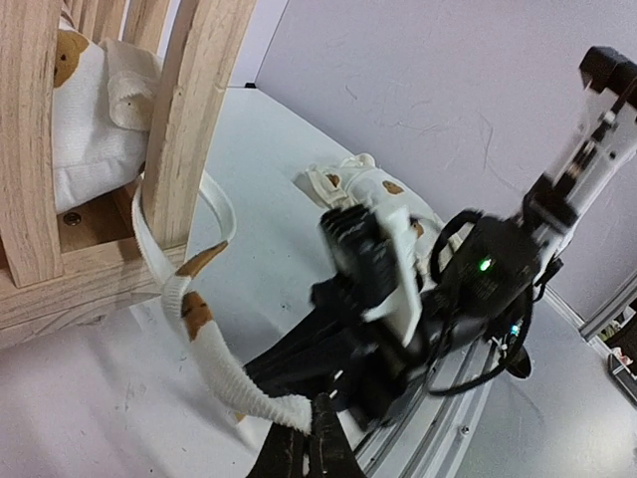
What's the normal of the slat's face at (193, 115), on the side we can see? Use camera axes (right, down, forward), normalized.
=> x=0.66, y=0.63, z=-0.40
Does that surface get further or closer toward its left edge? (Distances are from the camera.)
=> closer
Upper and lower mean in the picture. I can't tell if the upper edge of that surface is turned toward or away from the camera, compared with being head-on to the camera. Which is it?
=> toward
